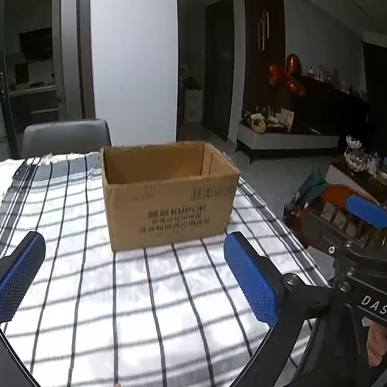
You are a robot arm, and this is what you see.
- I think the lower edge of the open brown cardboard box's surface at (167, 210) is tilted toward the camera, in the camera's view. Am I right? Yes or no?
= No
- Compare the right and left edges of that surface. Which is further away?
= The right edge
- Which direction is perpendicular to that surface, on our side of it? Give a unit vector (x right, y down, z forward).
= [0.36, 0.58, -0.73]
